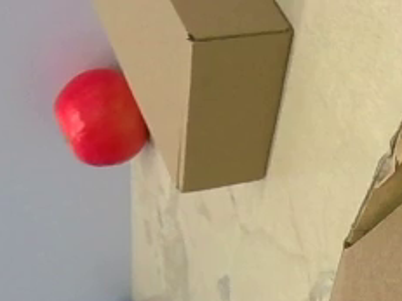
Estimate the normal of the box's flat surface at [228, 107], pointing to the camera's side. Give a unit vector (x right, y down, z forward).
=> (0.34, 0.63, -0.70)
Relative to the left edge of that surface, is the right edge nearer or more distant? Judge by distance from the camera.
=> more distant
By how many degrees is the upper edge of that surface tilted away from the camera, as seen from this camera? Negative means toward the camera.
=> -39
